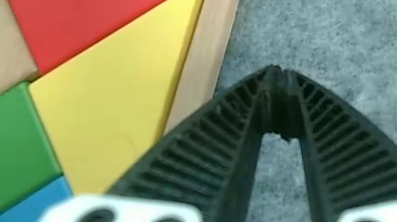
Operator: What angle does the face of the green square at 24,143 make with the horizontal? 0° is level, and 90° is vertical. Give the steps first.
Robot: Normal (right, down, forward): (-0.28, -0.06, -0.96)
Up: (-0.33, -0.02, -0.94)
Result: 4 degrees
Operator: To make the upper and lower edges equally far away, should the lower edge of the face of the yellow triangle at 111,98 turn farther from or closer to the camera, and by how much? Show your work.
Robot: Normal (right, down, forward): (-0.31, -0.03, -0.95)
Result: Turn it farther from the camera by 5 degrees
